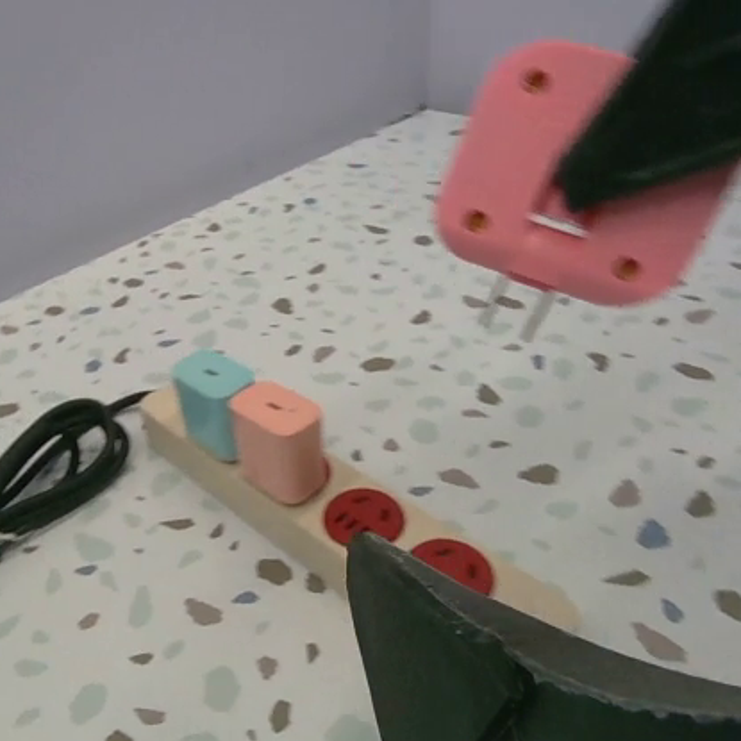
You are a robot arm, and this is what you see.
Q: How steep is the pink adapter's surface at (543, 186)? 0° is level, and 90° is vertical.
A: 64°
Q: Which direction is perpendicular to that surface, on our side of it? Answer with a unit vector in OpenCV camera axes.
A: x=-0.10, y=0.18, z=-0.98
